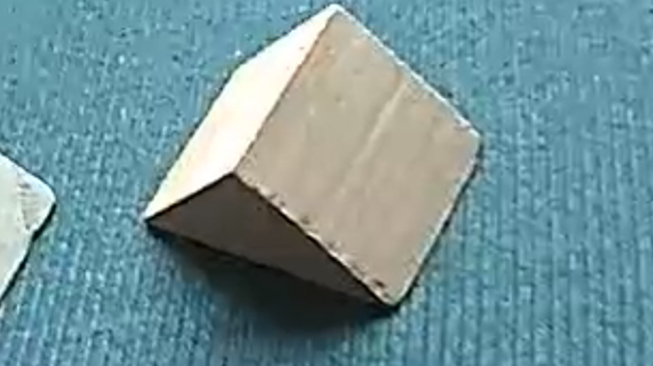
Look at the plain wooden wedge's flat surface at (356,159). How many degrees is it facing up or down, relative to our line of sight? Up by 14 deg
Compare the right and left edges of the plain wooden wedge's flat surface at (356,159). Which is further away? Right
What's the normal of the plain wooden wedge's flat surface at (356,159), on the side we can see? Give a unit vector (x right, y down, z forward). [0.52, -0.19, -0.83]
